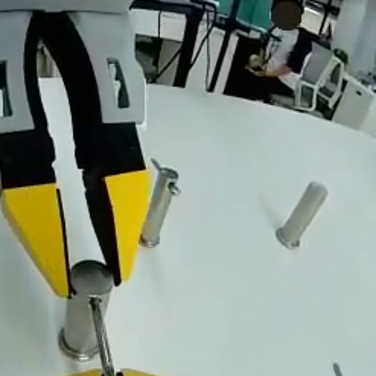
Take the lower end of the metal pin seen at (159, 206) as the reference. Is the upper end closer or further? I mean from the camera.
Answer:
closer
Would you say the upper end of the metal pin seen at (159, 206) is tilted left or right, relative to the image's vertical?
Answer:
right
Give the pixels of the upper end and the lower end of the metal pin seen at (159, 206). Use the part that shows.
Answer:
(172, 165) and (146, 246)
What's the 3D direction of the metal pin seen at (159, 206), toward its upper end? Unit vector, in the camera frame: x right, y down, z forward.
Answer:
[0.30, -0.79, -0.54]
